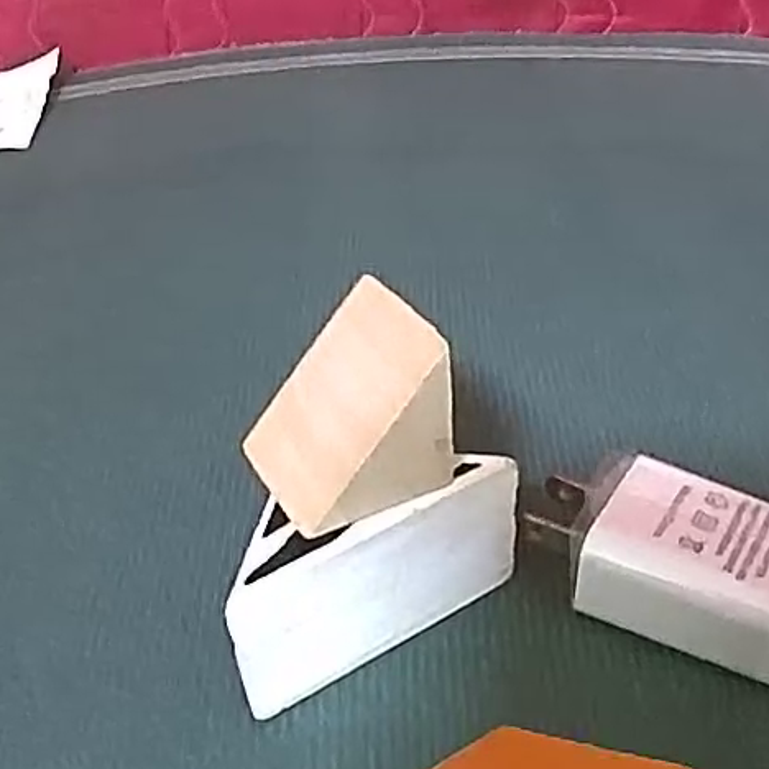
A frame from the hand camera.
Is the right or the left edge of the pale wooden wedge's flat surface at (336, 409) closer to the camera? right
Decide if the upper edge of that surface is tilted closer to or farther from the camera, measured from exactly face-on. farther
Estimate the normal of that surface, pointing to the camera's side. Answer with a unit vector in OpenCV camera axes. x=-0.62, y=-0.33, z=-0.71
